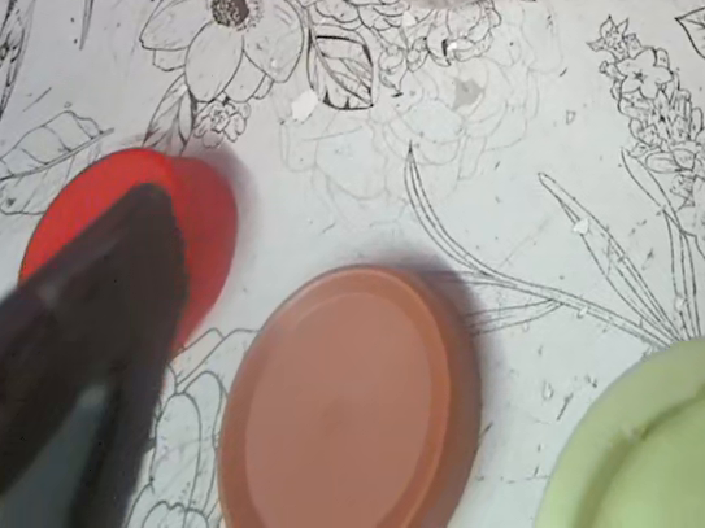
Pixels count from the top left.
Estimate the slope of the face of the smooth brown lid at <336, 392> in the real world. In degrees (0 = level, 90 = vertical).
1°.
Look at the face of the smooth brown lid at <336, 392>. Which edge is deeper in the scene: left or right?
Left.
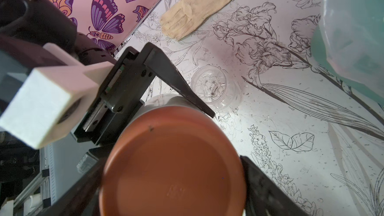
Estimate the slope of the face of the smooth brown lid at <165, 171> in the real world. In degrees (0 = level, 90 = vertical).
37°.
